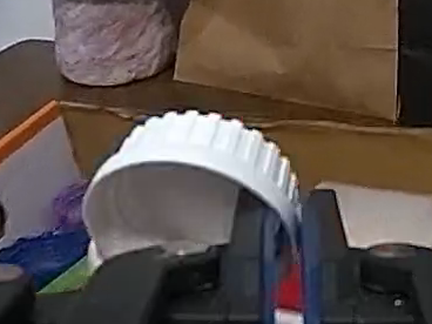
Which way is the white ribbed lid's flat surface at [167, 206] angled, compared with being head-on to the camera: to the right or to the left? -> Left.
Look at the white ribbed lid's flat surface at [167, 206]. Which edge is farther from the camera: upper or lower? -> Lower.
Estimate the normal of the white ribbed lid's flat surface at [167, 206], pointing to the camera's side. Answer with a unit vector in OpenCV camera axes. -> x=-0.32, y=0.53, z=-0.79
